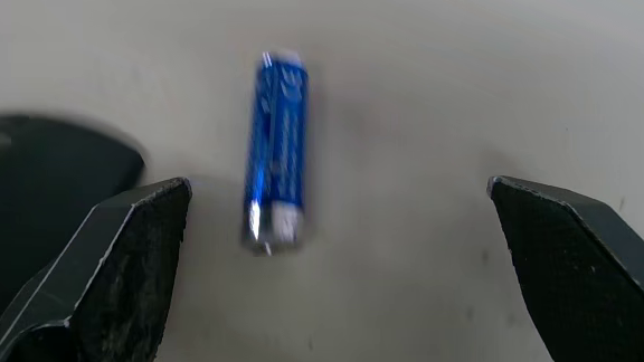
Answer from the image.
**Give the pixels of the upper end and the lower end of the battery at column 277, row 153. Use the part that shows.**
column 281, row 51 and column 272, row 254

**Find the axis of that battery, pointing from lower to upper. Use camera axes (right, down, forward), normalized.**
(0.00, -0.94, 0.35)

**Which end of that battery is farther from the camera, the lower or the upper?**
Upper

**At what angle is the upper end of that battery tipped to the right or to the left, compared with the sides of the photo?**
3 degrees right

